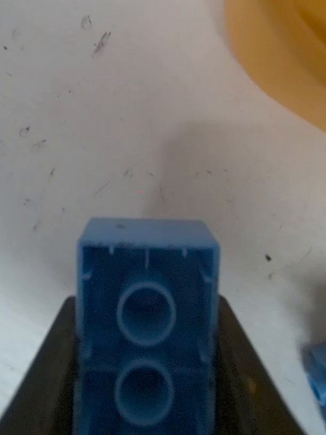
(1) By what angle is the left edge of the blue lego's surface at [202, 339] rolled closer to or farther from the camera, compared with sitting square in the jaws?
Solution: 1° farther
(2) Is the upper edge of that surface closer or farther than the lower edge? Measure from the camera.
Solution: Closer
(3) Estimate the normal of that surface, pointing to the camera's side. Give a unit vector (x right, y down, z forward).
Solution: [0.05, 0.09, -0.99]
